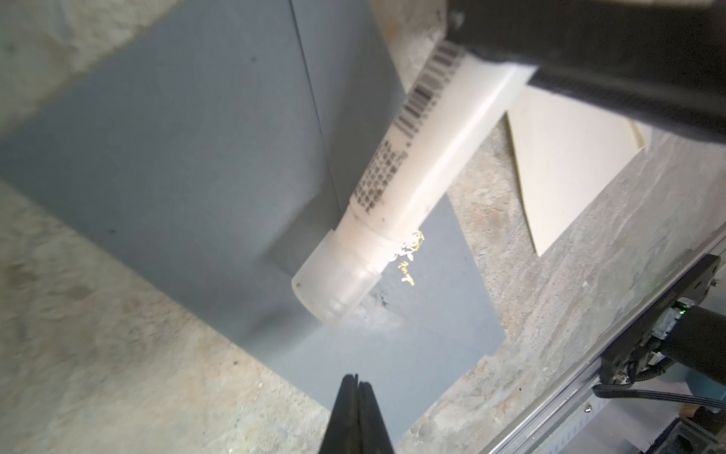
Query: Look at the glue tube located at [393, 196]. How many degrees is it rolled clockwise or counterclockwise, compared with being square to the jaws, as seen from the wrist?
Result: CW by 29 deg
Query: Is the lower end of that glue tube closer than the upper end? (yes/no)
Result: no
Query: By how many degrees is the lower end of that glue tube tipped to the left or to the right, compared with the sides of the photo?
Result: left by 32 deg
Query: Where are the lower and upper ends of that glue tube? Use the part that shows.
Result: [317, 317] and [493, 39]
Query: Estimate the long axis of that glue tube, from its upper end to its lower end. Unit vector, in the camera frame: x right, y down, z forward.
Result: x=-0.51, y=0.77, z=0.38
